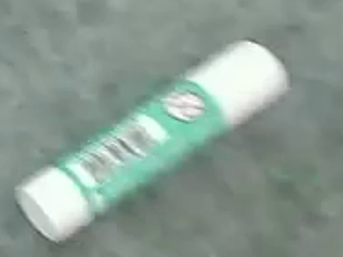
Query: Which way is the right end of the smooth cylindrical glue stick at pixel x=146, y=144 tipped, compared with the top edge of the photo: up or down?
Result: up
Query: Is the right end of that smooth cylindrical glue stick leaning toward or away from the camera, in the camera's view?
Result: away
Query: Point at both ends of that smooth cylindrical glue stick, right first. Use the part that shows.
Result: x=275, y=56 and x=31, y=223
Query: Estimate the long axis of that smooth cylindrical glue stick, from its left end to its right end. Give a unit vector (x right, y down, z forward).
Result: [0.72, -0.53, 0.44]
